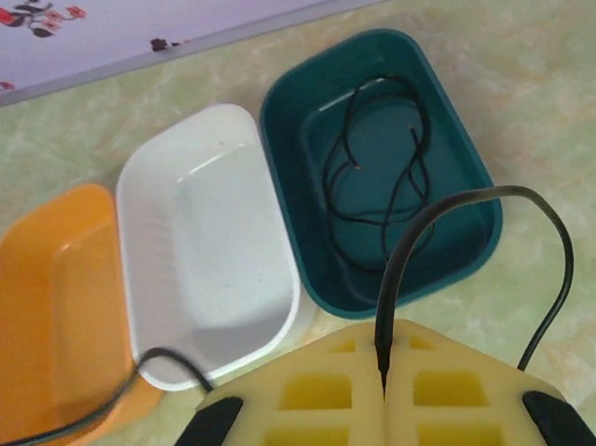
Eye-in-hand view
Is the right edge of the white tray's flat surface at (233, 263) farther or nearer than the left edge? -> nearer
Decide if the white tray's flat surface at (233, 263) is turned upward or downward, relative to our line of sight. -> upward
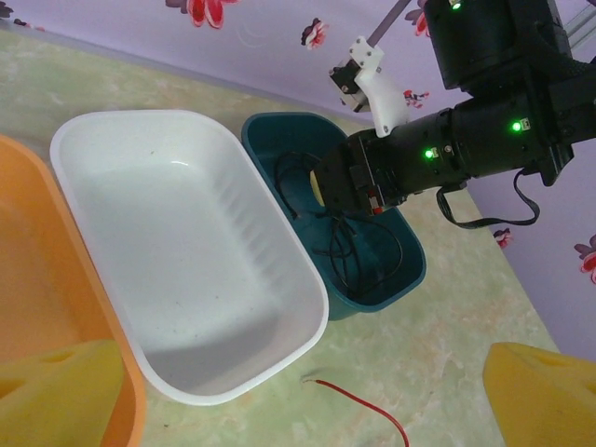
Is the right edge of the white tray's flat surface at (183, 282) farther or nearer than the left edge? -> farther
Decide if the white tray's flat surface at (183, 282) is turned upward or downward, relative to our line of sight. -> upward
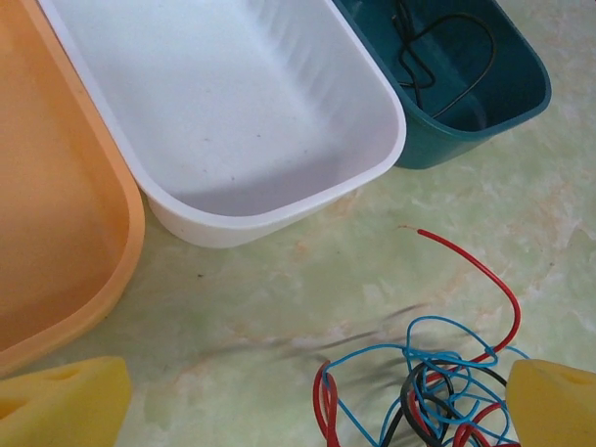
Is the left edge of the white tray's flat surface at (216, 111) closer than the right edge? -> yep
